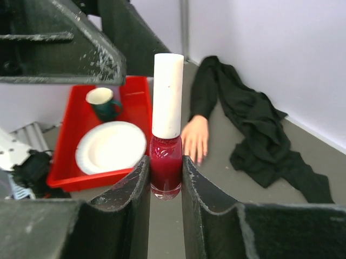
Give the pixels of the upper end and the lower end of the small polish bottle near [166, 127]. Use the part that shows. [169, 53] and [164, 200]
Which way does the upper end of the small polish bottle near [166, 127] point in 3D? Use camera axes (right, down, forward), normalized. x=0.04, y=-0.96, z=-0.26
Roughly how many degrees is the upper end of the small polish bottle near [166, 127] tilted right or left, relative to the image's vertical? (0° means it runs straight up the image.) 2° right
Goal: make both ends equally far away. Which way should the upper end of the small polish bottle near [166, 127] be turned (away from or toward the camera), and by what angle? turn it 17° away from the camera
